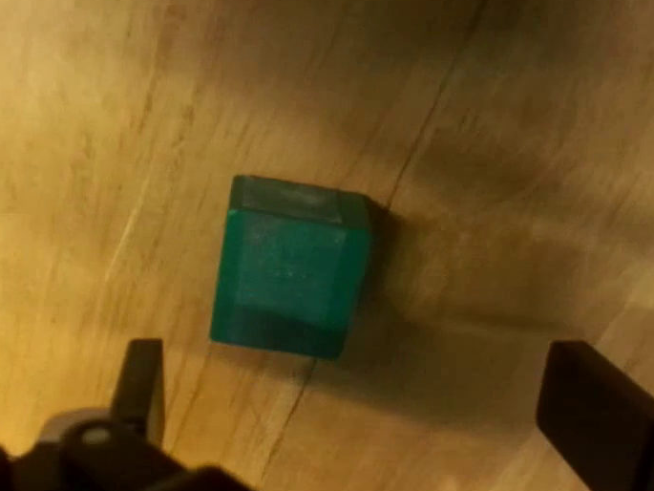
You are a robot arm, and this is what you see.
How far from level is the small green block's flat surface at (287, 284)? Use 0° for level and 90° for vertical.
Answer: 3°
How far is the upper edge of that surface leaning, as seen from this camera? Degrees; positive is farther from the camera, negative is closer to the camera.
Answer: -23
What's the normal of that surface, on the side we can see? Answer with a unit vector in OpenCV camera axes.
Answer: [0.03, 0.33, -0.94]
